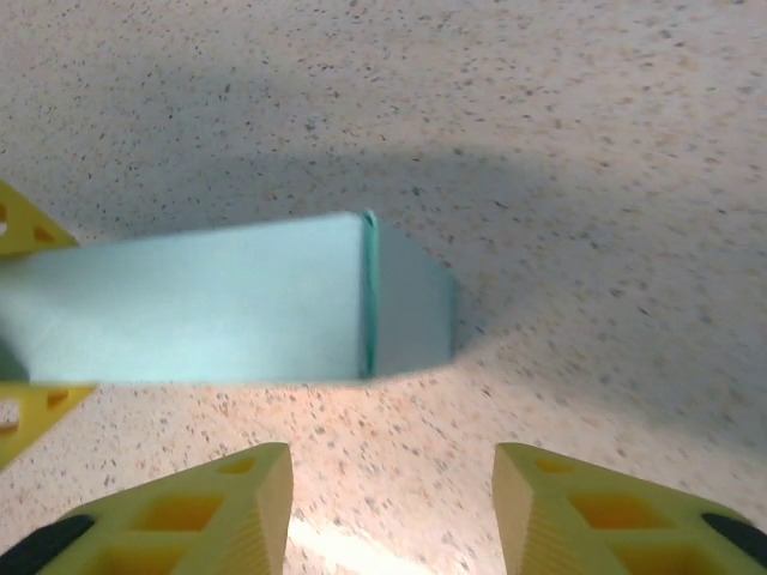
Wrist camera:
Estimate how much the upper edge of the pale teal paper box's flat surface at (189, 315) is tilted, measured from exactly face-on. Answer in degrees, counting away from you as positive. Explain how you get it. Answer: Normal (right, down, forward): (-0.27, -0.11, -0.96)
Result: 4
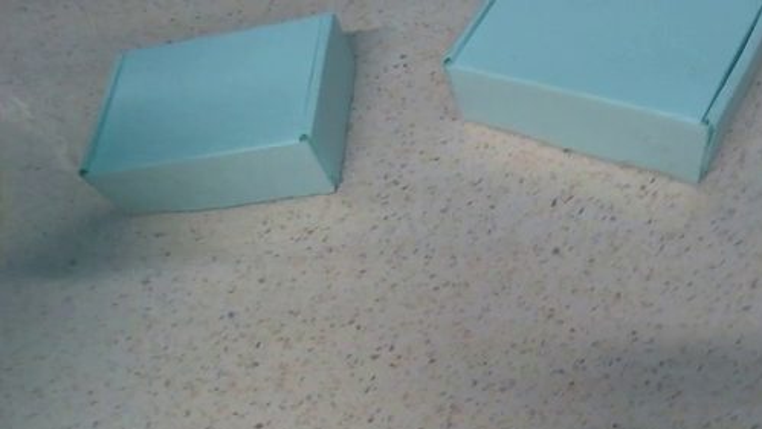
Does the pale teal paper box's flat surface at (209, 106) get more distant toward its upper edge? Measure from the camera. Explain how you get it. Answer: Normal (right, down, forward): (-0.34, -0.58, -0.74)
Result: yep
